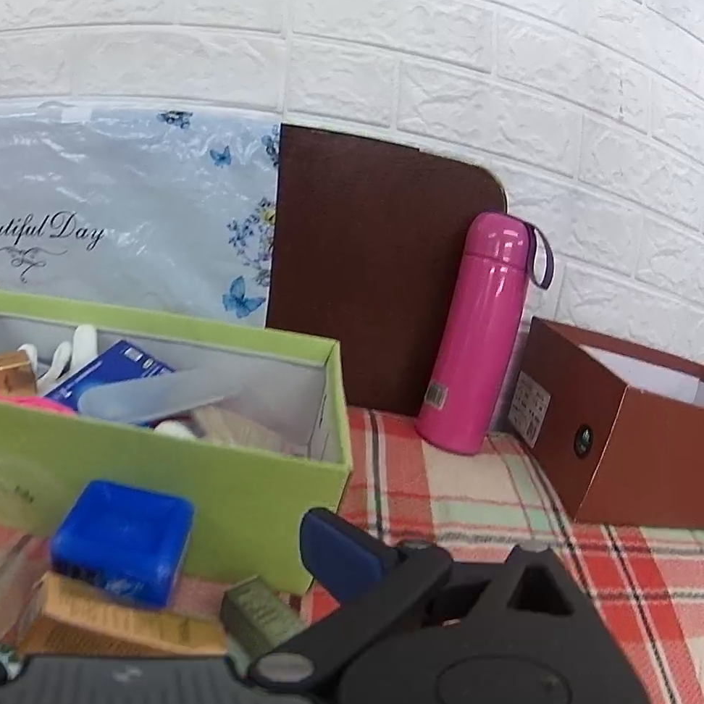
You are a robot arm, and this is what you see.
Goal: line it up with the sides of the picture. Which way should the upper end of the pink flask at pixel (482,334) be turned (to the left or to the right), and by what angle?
Turn it 16° left
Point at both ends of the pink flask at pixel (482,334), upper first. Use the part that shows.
(511,216) and (442,448)
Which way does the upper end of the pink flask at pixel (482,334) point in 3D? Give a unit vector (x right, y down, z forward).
x=0.31, y=-0.95, z=-0.10
